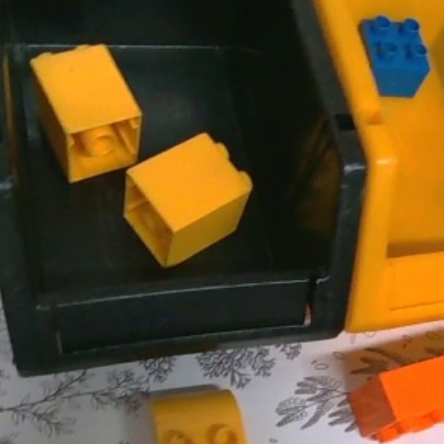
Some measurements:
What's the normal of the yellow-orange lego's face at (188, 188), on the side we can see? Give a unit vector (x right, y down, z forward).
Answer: (0.19, -0.51, -0.84)
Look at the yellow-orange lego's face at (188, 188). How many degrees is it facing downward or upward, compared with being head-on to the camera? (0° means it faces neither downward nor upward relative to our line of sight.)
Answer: upward by 34°
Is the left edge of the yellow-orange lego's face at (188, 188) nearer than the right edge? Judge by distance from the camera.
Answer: yep
